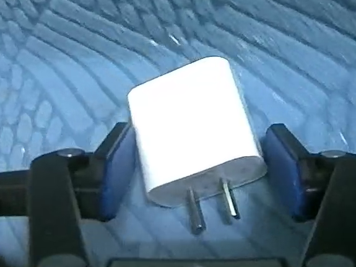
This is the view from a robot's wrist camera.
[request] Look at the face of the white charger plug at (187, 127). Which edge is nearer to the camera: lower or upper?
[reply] Lower
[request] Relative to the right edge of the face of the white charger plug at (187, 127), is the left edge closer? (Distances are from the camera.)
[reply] No
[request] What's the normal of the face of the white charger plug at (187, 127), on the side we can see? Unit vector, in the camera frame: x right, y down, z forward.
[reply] x=-0.33, y=-0.28, z=-0.90
